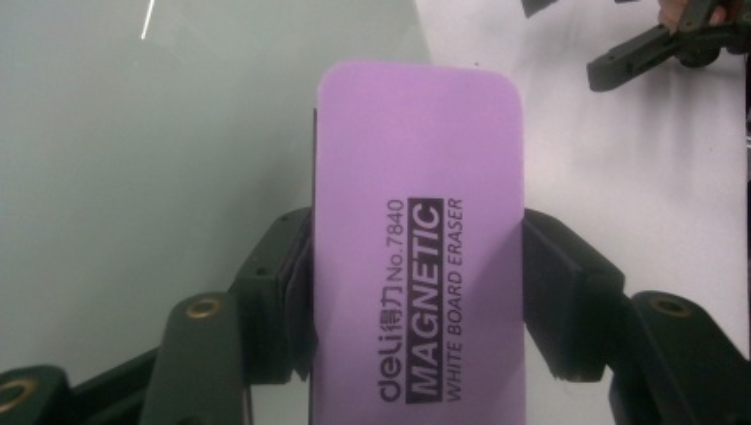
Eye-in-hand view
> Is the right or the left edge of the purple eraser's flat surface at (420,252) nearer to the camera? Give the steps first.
Normal (right, down, forward): (0.13, -0.18, -0.97)
Result: Left
